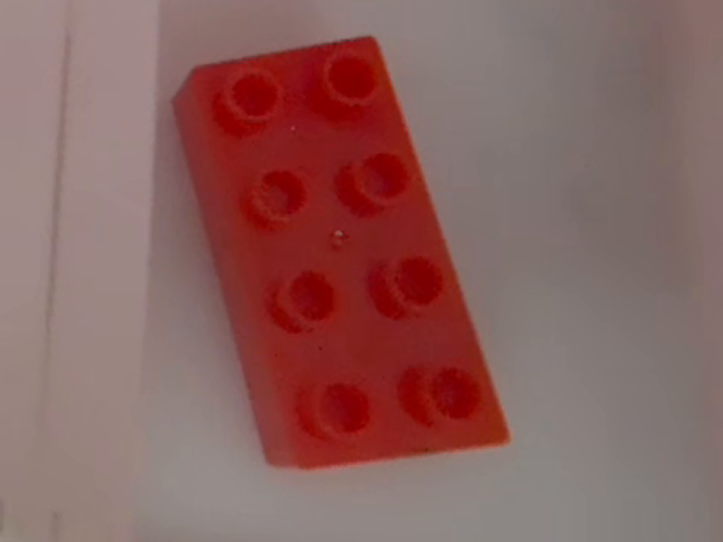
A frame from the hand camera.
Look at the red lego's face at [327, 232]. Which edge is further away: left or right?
right
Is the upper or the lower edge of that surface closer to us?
lower
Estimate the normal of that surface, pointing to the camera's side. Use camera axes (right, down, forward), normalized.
[0.28, -0.13, -0.95]
